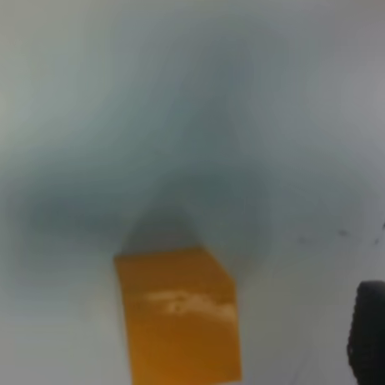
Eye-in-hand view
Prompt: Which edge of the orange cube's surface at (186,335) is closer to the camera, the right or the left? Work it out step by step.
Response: Normal (right, down, forward): x=0.26, y=0.15, z=-0.95
Result: the left edge

